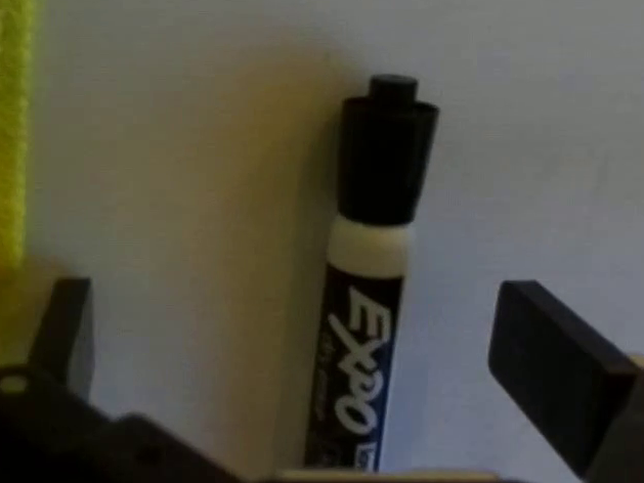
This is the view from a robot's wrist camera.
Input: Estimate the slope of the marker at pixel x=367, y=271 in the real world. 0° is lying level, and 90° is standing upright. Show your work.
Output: Ends: upper x=395, y=75; lower x=338, y=473
Axis, lower to upper (right, down, forward): x=0.12, y=-0.93, z=-0.34
Up: x=0.42, y=0.35, z=-0.84
Result: 0°
